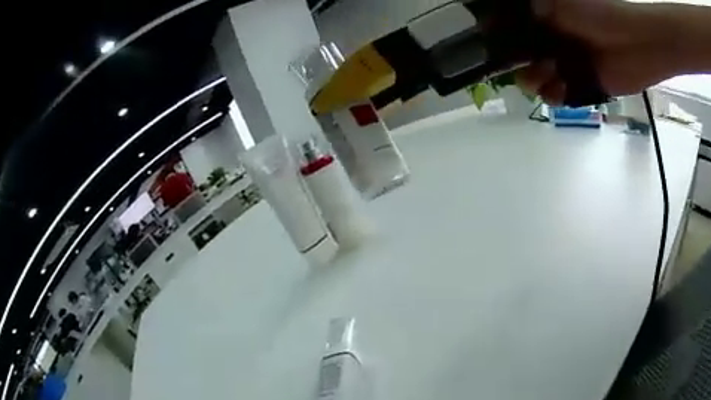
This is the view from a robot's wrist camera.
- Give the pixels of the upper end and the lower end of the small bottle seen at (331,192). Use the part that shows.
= (305,140) and (358,245)
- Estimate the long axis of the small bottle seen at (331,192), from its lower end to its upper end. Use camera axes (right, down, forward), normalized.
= x=-0.42, y=-0.87, z=-0.25
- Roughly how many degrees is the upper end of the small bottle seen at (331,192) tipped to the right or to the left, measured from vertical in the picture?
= to the left by 27 degrees
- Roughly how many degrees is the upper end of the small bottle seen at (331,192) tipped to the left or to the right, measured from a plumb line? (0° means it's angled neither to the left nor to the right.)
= to the left by 2 degrees
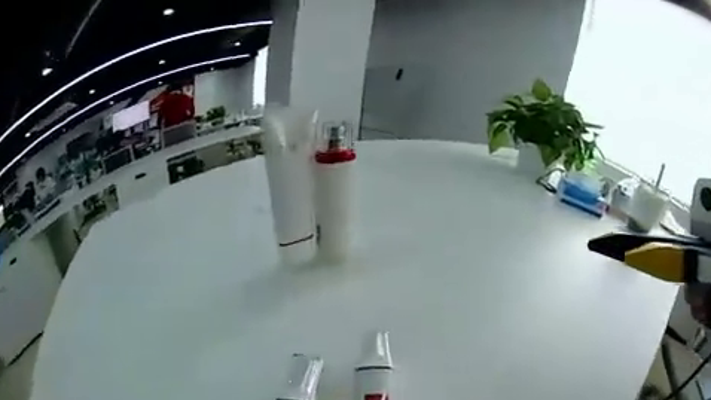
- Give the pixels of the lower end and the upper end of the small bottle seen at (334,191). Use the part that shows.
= (337,260) and (334,122)
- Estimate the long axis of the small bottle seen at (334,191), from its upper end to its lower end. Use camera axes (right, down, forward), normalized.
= x=0.02, y=0.96, z=0.28
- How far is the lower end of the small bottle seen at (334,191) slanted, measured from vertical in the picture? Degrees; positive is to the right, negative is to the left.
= 1
